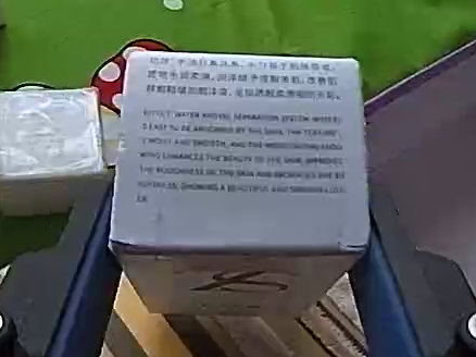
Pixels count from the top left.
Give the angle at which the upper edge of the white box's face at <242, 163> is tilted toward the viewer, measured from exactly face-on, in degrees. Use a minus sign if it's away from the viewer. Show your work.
Normal (right, down, forward): (0.12, -0.18, -0.98)
Result: -12
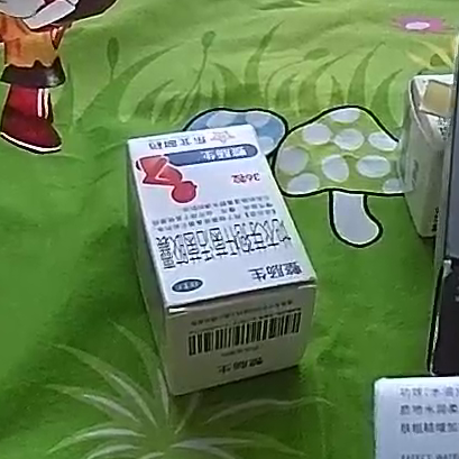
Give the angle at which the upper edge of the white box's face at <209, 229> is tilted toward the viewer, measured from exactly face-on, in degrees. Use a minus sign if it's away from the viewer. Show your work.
Normal (right, down, forward): (0.06, -0.70, -0.71)
Result: -45
